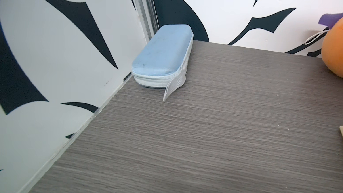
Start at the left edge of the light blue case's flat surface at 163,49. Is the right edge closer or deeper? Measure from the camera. Closer
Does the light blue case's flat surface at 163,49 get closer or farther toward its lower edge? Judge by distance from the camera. Closer
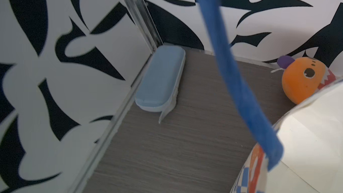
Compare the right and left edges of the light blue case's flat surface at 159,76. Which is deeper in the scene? The left edge
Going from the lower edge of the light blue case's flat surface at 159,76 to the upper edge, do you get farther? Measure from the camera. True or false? True
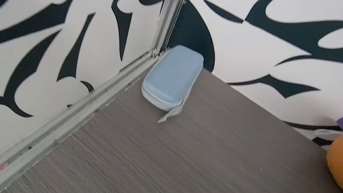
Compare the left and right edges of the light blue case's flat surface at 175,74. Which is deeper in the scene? The right edge
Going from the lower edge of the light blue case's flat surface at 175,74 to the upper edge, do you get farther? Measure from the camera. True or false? True
